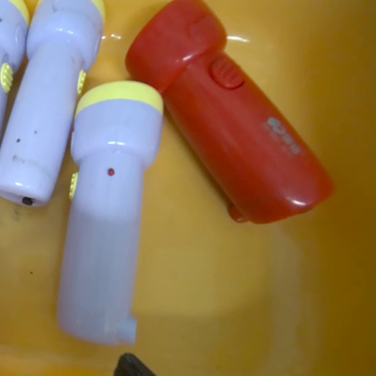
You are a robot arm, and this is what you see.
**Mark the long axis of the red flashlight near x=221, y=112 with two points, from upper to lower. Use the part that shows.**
x=157, y=13 and x=289, y=217

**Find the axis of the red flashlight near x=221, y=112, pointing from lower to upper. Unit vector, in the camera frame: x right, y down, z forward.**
(-0.48, -0.88, -0.02)

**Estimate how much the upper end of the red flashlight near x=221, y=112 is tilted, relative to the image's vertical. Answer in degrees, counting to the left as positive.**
33

